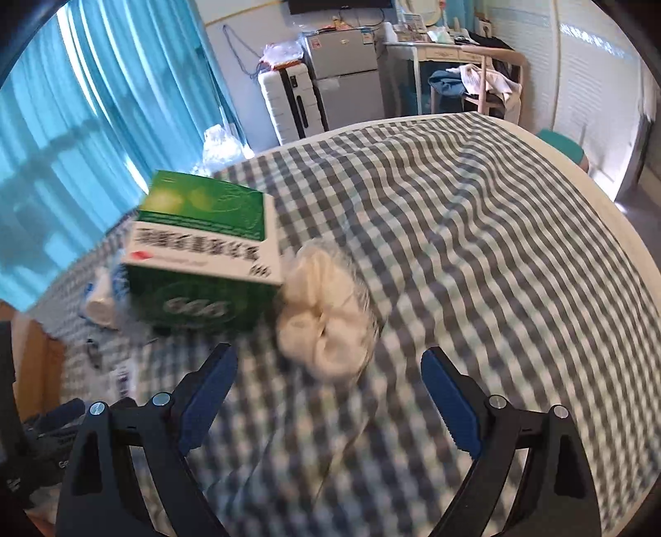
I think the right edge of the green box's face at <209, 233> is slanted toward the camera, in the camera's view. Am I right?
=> no
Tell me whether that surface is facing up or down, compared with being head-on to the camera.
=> up
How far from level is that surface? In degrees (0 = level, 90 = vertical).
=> 47°
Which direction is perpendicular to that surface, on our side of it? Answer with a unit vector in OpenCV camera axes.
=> (0.56, -0.51, -0.65)
